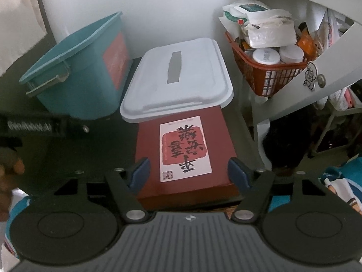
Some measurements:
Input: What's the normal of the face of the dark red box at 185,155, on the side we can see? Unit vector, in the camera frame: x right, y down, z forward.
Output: [-0.23, -0.64, -0.73]
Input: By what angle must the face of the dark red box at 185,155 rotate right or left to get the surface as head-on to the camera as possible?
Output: turn it 15 degrees right
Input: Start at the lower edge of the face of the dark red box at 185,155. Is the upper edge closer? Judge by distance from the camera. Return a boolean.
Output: false
